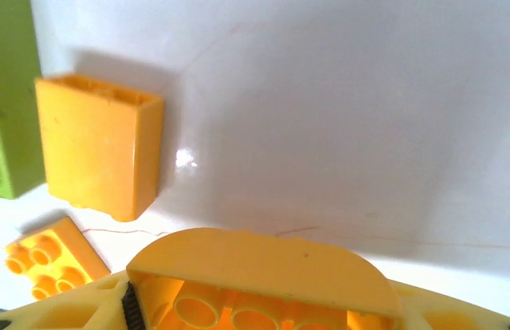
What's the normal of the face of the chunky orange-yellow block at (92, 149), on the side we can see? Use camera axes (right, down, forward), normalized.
x=-0.20, y=0.37, z=-0.91
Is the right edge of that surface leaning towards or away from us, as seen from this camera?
Towards
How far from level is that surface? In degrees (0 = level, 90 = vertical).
1 deg
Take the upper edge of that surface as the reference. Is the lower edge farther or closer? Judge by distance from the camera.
Farther
